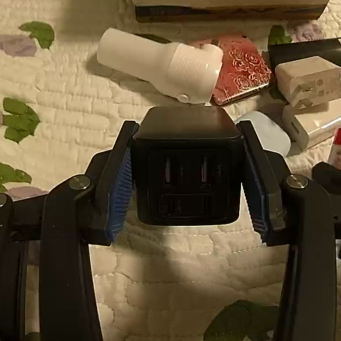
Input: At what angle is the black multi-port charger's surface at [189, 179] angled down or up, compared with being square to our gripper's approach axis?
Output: 16 degrees up.
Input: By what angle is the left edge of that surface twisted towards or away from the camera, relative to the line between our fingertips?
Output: 1 degree away from the camera.
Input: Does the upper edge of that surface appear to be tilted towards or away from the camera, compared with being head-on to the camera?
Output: Towards the camera.
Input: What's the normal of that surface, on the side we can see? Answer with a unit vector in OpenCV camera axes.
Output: x=-0.05, y=0.38, z=-0.92
